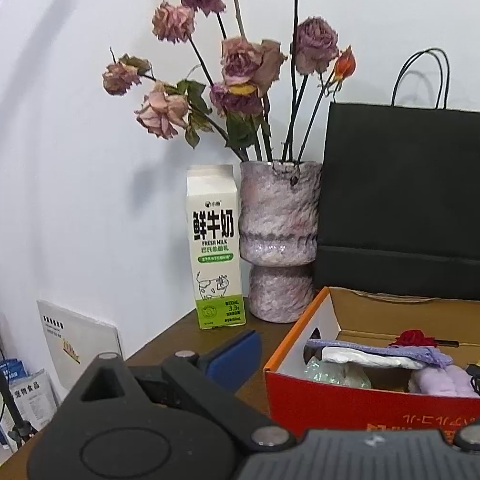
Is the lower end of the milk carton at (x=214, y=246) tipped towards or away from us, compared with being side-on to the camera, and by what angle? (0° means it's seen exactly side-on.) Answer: 11 degrees away
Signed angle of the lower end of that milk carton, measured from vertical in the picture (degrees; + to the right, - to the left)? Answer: 5
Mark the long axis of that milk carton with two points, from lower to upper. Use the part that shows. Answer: (x=224, y=326) and (x=211, y=165)
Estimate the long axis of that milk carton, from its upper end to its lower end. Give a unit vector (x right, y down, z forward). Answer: [0.06, 0.98, 0.18]
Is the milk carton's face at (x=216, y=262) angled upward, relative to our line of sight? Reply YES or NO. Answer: NO
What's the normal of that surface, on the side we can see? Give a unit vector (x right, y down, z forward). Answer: [0.15, 0.18, -0.97]
